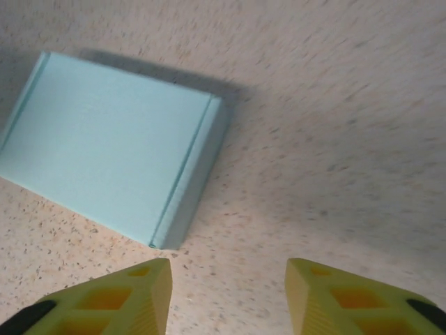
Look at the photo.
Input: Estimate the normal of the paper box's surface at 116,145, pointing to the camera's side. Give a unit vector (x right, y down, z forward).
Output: [-0.21, -0.22, -0.95]
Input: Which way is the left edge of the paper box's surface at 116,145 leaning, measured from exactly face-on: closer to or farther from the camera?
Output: Farther from the camera.
